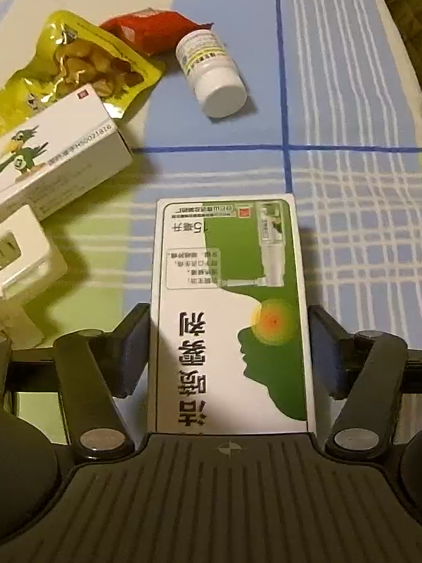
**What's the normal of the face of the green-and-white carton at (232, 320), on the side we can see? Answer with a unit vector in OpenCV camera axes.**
x=-0.08, y=-0.42, z=-0.90

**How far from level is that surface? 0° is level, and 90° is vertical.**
7°

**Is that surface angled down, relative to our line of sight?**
no

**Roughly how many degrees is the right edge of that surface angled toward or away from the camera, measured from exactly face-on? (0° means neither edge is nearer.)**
toward by 2°

